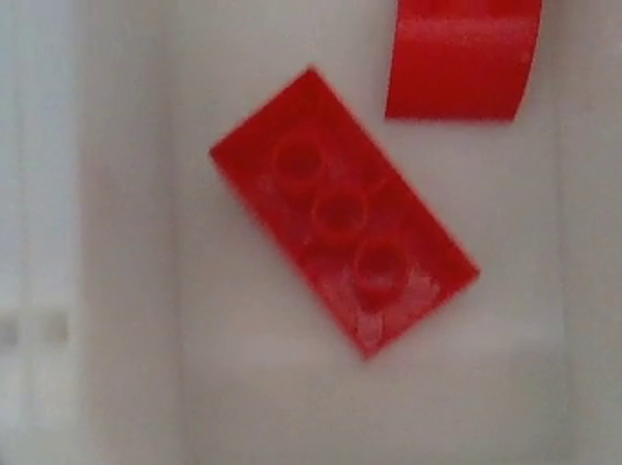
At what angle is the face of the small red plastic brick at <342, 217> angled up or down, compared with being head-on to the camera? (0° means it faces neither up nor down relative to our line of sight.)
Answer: up by 12°
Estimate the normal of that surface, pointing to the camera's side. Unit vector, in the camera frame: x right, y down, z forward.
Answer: x=-0.12, y=-0.19, z=-0.97
